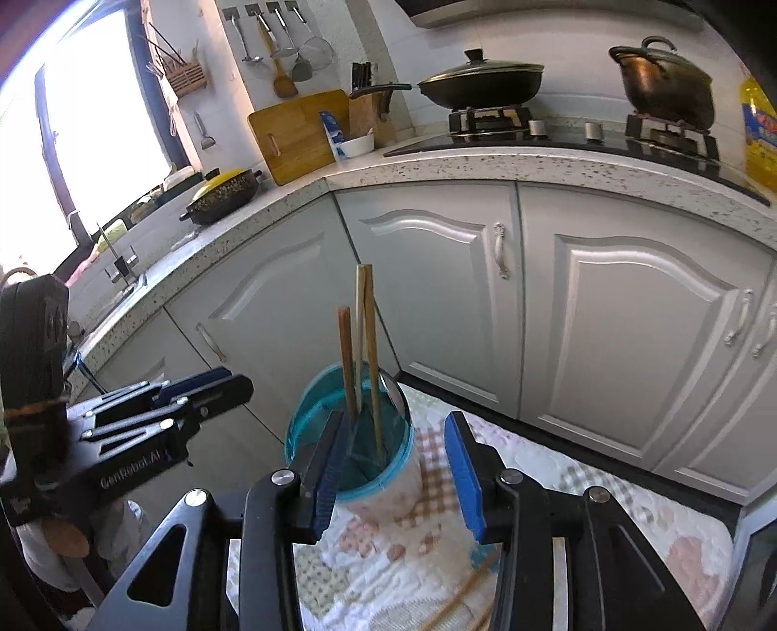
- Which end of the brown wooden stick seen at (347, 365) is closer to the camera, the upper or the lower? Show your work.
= Ends: lower (352, 423); upper (343, 306)
Axis, upper to lower (right, down, forward): [0.01, 0.96, 0.26]
Result: the upper end
